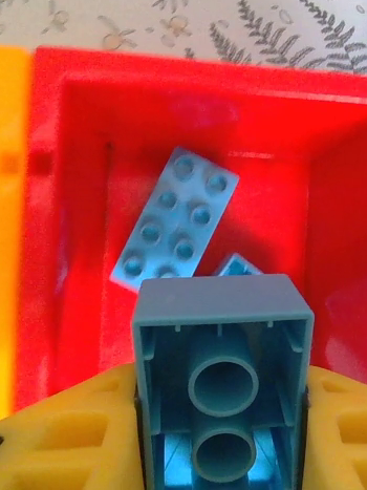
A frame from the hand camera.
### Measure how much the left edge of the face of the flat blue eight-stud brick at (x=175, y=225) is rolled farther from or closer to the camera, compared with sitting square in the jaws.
Closer by 8 degrees

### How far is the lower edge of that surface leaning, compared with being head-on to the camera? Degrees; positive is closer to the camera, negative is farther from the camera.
2

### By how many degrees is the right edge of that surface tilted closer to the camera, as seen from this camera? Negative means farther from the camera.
-2

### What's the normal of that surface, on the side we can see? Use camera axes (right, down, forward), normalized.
[0.06, 0.01, -1.00]

